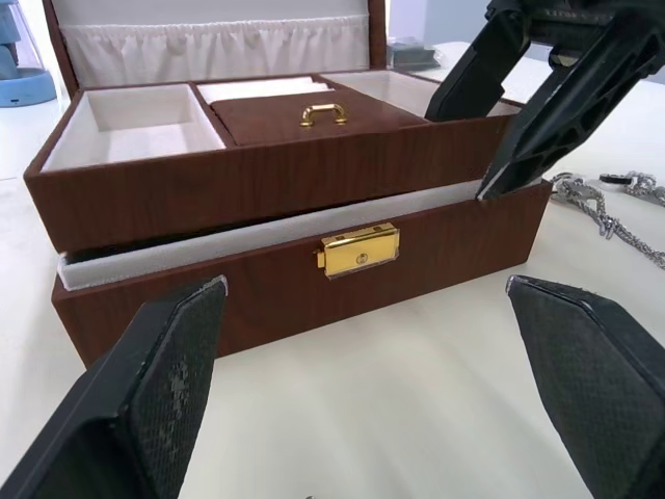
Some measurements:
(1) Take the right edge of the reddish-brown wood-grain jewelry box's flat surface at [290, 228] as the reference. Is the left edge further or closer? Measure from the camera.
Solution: Closer
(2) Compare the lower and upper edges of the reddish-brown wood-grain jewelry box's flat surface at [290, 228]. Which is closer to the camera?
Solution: Upper
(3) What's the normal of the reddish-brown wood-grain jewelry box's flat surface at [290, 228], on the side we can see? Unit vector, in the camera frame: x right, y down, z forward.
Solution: (0.38, 0.42, -0.83)
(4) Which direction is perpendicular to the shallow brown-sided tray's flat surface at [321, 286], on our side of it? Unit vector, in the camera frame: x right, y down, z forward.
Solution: (0.38, 0.52, -0.76)
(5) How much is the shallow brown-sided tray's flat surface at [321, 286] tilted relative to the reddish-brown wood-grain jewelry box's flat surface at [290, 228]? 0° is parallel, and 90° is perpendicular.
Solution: 7°
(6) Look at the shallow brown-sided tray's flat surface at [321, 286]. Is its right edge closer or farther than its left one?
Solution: Farther
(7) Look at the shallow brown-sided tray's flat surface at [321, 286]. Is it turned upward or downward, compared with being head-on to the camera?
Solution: Down
